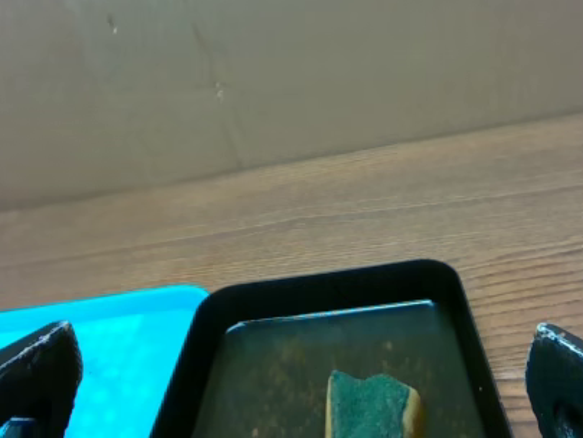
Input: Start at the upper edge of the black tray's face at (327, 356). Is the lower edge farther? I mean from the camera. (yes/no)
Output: No
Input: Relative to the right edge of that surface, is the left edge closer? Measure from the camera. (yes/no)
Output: No
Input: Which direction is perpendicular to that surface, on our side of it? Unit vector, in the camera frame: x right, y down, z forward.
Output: x=-0.23, y=-0.83, z=-0.51
